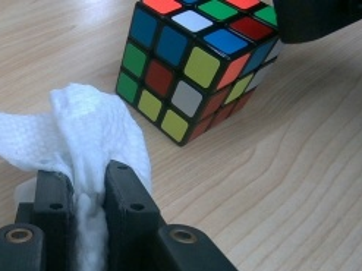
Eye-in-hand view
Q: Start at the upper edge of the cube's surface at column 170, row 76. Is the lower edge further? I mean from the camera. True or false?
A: true
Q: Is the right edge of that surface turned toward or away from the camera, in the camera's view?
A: toward
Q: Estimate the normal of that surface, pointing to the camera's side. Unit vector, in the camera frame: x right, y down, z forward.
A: [-0.58, 0.42, -0.70]
